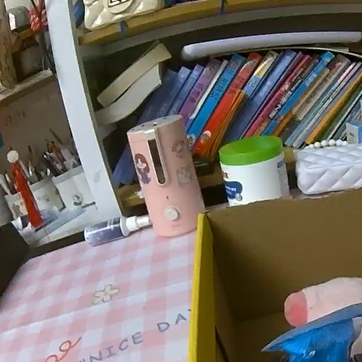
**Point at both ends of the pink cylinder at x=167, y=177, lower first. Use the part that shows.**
x=182, y=234 and x=154, y=119

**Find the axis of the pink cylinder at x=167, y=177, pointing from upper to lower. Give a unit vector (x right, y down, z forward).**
[0.24, 0.92, 0.30]

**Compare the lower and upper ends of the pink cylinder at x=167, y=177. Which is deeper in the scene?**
the lower end

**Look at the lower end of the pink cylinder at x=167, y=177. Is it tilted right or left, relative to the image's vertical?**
right

